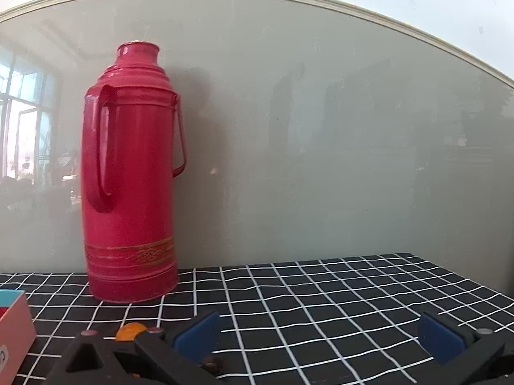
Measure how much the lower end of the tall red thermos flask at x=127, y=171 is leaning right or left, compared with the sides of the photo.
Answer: Left by 3°
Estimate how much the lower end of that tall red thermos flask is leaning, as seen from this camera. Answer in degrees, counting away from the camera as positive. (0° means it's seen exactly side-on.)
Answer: 2
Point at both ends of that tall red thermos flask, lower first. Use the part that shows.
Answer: x=133, y=302 and x=146, y=42
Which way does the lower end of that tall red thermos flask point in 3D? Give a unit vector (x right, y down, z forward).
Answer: x=-0.07, y=0.99, z=0.09
